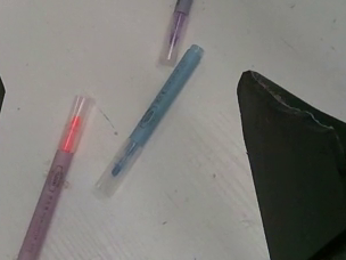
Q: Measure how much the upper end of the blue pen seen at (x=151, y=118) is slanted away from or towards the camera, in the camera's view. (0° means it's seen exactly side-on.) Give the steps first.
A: Ends: upper (x=198, y=46); lower (x=102, y=193)
Axis, lower to upper (right, down, forward): x=0.55, y=-0.83, z=0.08
Result: 5 degrees away from the camera
